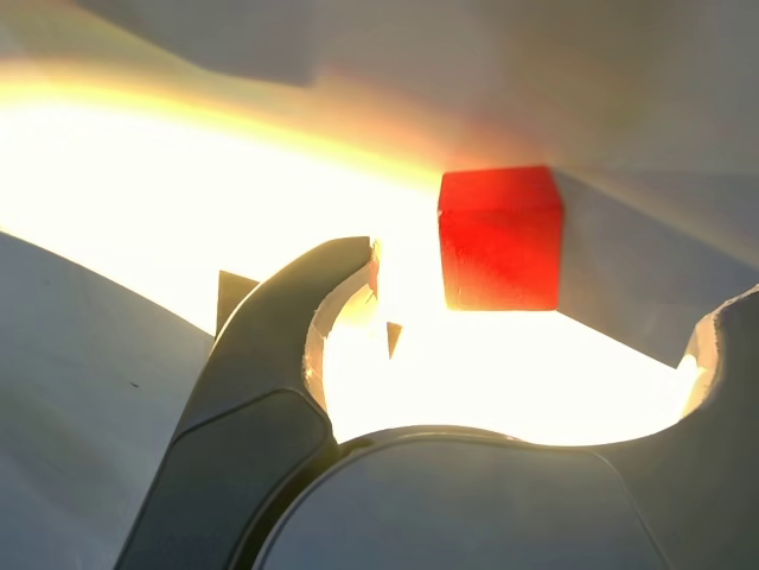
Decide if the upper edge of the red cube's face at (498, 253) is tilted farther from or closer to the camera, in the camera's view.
closer
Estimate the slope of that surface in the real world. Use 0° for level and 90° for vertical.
3°
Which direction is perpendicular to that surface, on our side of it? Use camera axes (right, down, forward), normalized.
[-0.17, 0.49, -0.85]
